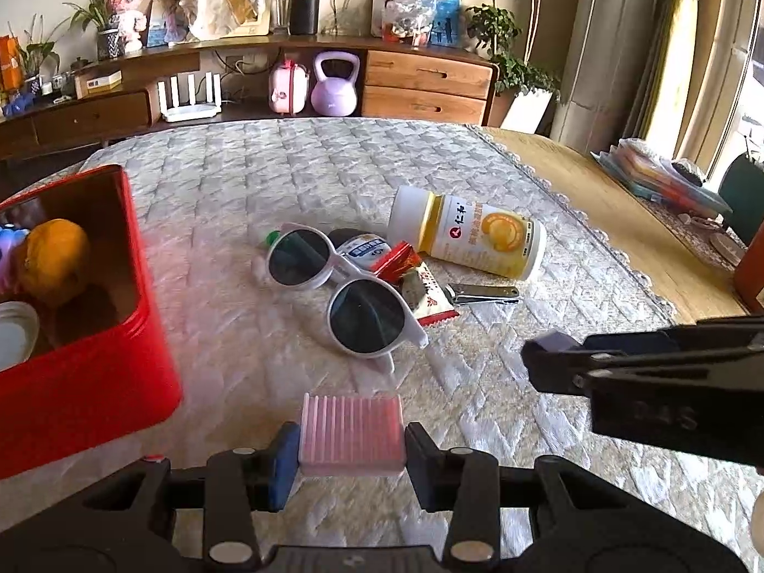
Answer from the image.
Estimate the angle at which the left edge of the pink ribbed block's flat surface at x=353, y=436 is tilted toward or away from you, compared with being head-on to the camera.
away from me by 3°
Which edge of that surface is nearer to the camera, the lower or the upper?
the lower edge
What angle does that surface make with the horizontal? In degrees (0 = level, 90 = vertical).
7°
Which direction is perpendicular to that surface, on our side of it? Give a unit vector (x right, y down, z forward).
x=0.01, y=-0.77, z=-0.63
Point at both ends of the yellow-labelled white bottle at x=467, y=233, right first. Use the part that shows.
x=542, y=260 and x=391, y=210
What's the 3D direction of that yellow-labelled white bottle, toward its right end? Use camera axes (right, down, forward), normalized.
x=0.95, y=0.30, z=-0.10
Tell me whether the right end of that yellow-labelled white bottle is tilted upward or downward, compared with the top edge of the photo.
downward
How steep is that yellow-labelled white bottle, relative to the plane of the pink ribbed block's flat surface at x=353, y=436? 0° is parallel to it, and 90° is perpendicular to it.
9°
